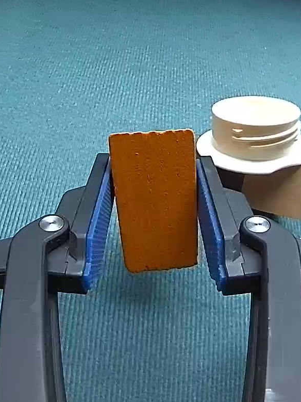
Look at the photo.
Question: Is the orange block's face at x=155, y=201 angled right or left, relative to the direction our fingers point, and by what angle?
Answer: right by 2 deg

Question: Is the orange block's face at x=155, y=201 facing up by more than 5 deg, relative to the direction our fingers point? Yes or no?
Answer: yes

